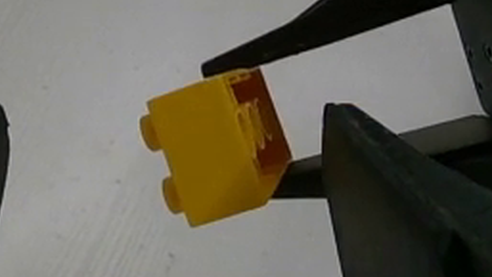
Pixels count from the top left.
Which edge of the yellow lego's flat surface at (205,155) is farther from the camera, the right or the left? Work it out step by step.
Normal (right, down, forward): (-0.12, 0.14, -0.98)
Result: left
